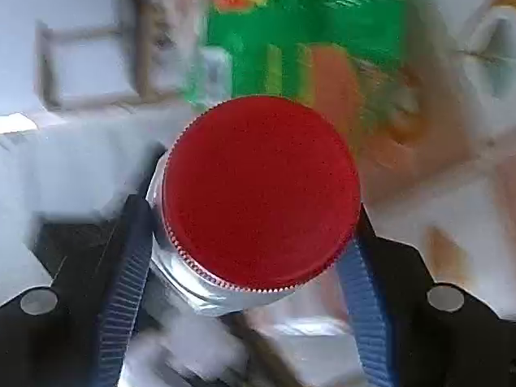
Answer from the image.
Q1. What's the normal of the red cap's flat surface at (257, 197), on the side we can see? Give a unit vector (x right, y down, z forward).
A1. [0.05, -0.04, -1.00]

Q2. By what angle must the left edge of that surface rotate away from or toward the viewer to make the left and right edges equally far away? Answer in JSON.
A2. {"turn": "away", "degrees": 3}

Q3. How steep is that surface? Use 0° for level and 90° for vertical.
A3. 73°

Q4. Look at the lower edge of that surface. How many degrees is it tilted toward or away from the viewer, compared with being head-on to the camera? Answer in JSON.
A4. {"direction": "toward", "degrees": 2}

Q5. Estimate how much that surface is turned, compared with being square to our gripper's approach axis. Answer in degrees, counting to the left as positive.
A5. 0

